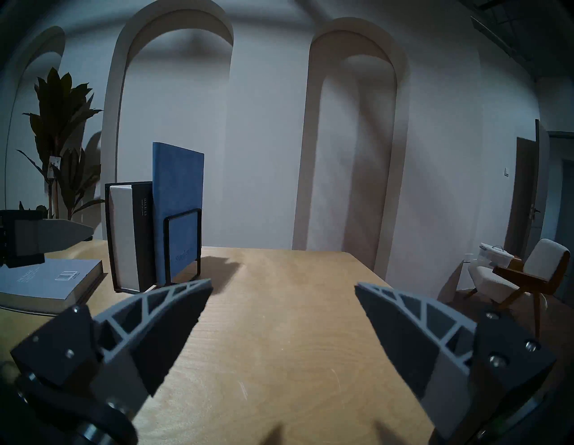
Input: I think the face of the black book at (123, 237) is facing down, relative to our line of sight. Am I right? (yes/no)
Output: yes
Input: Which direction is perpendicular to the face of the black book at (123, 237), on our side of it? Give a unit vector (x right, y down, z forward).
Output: [-0.03, 0.20, -0.98]
